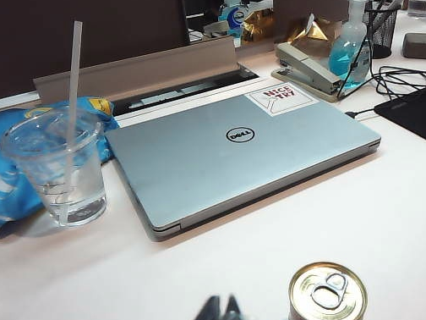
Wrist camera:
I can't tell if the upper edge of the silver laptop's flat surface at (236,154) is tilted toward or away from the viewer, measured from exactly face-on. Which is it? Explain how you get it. Normal (right, down, forward): x=-0.10, y=-0.81, z=-0.58
Result: Away from the viewer.
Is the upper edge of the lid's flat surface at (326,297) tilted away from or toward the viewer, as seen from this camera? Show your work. Normal (right, down, forward): x=-0.12, y=-0.80, z=-0.58
Result: Away from the viewer.
